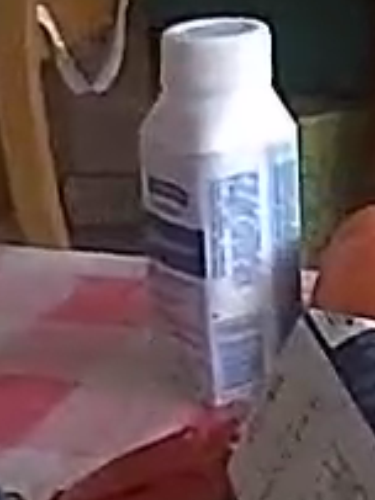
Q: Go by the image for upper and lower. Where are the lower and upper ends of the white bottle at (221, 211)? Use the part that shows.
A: (233, 404) and (216, 17)
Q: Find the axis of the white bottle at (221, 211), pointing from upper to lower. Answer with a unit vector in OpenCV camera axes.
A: x=0.07, y=0.96, z=0.28
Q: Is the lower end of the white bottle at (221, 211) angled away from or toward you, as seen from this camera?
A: Away.
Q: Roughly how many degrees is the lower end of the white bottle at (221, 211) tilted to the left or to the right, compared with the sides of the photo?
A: 3° right.
